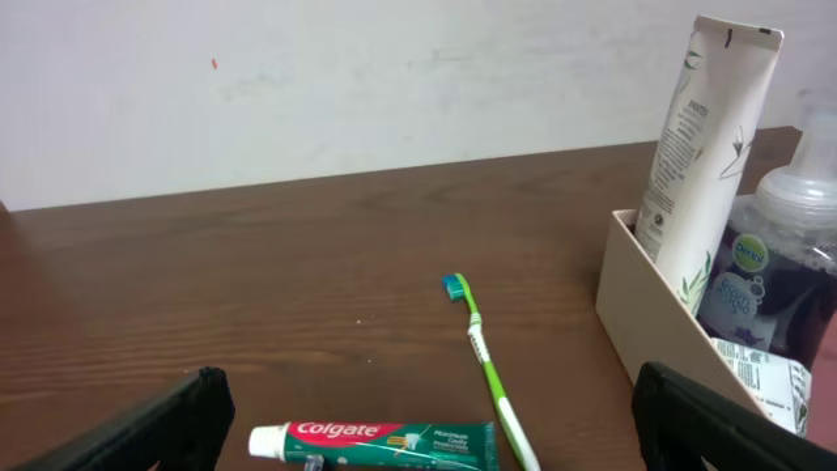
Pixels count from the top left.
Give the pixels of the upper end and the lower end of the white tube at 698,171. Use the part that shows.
743,14 and 659,304
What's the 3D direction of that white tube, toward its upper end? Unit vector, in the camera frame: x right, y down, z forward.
x=0.02, y=-0.92, z=-0.40
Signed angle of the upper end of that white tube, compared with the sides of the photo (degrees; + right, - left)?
16
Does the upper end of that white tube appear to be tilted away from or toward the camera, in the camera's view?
Toward
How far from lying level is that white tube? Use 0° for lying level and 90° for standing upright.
79°
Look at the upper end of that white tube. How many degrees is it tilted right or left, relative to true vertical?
0°
